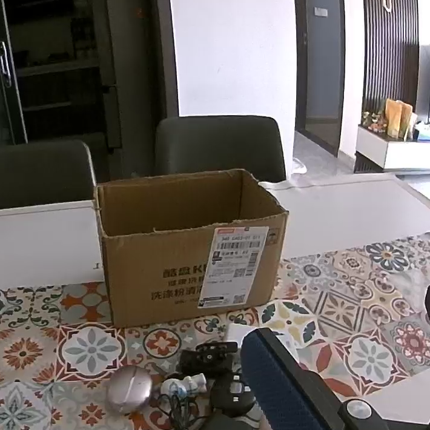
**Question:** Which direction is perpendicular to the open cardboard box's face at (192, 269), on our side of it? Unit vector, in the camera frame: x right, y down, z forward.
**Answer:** x=0.32, y=0.49, z=-0.81

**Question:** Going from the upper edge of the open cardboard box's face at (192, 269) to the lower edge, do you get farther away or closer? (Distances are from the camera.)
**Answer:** farther away

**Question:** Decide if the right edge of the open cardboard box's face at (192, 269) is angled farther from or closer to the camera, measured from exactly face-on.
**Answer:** farther

